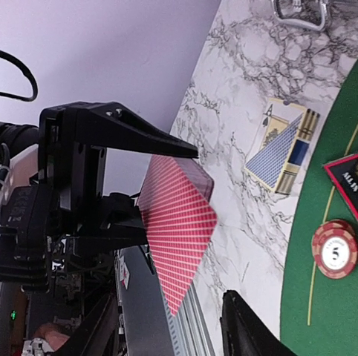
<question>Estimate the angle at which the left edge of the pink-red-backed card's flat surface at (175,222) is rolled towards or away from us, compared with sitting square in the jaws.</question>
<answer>69° away from us</answer>
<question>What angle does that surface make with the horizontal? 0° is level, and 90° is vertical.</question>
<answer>2°</answer>
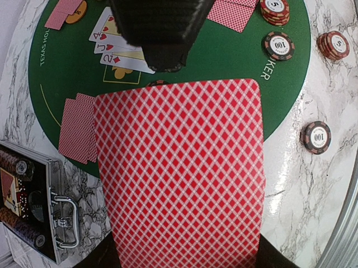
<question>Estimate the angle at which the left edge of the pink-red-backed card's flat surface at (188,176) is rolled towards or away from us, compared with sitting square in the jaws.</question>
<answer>5° away from us</answer>
